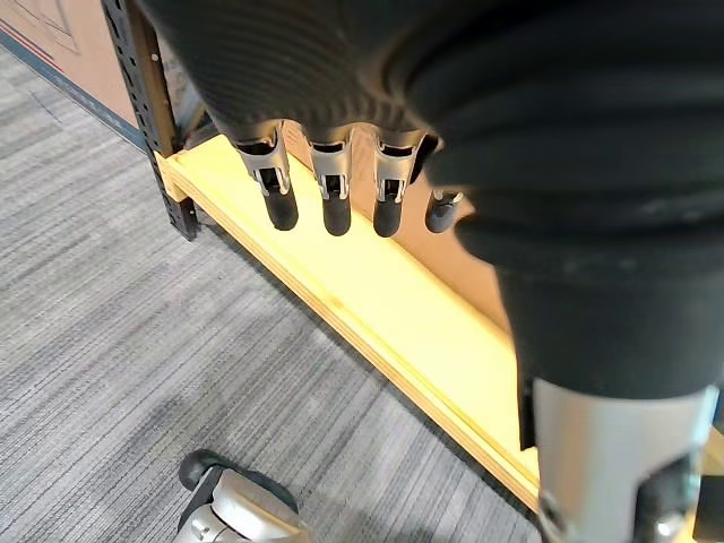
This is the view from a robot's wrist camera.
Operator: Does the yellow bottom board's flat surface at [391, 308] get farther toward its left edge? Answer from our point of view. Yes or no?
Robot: No
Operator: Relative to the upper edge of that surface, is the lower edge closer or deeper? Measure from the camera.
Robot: Closer
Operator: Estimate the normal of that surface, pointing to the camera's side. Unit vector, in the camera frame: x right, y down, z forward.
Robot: x=0.25, y=-0.41, z=-0.88
